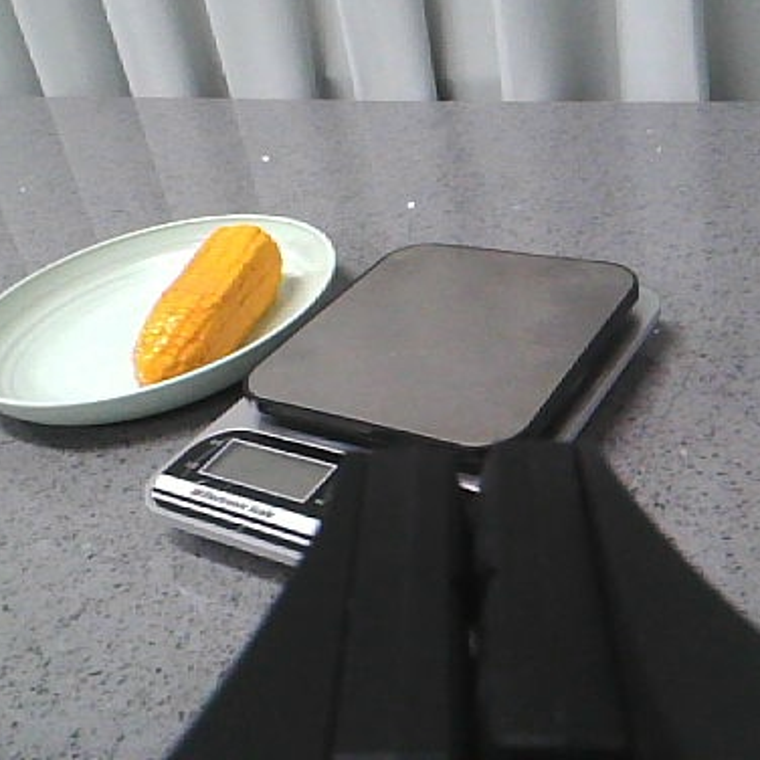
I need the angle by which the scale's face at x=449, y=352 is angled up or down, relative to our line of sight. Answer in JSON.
{"direction": "up", "degrees": 57}
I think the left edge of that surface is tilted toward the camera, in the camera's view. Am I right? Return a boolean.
False
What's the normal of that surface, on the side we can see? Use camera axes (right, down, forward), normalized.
(-0.20, -0.82, -0.54)
